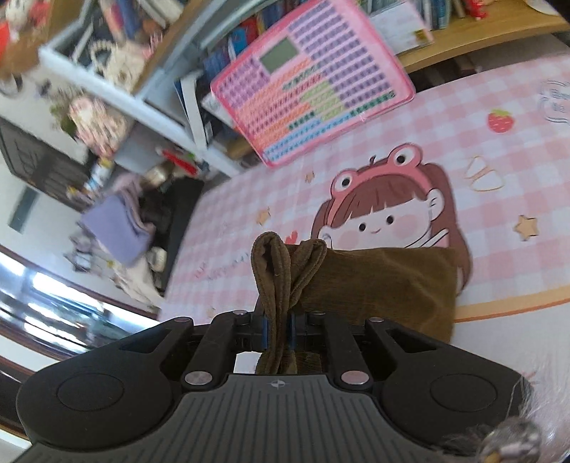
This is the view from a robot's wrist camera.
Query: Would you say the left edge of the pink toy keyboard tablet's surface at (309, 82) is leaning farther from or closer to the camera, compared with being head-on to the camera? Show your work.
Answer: Normal (right, down, forward): (-0.41, 0.59, -0.70)
Result: Farther from the camera
